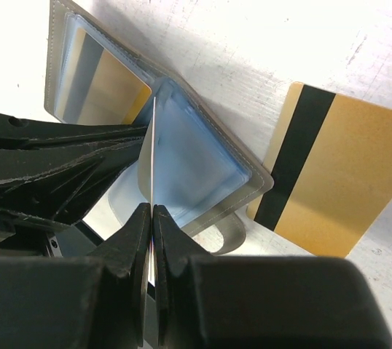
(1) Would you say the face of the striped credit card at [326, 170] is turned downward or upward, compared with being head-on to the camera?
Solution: down
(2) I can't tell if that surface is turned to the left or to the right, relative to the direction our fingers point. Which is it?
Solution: left
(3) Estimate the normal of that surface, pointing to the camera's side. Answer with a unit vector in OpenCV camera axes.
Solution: [-0.56, 0.47, -0.68]
